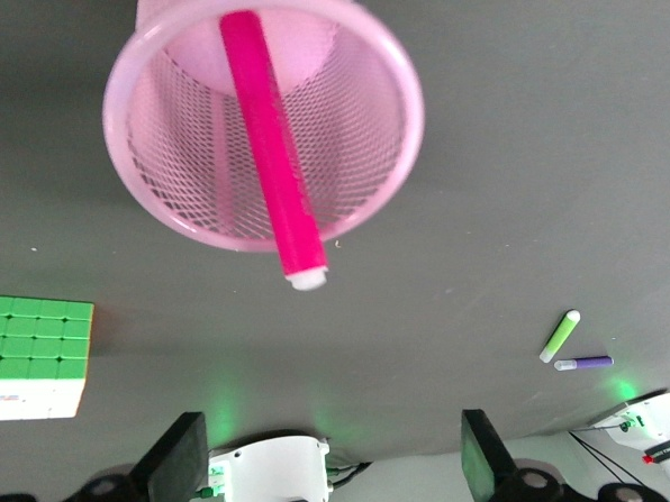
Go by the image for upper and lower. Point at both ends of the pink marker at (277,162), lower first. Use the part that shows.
(312,288) and (235,12)
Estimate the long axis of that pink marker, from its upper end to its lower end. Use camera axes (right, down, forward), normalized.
(0.27, 0.96, -0.05)
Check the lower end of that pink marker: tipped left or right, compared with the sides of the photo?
Right
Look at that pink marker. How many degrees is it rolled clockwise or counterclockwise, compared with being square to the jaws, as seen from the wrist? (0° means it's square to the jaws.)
Counterclockwise by 15°
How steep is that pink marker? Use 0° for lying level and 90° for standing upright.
55°
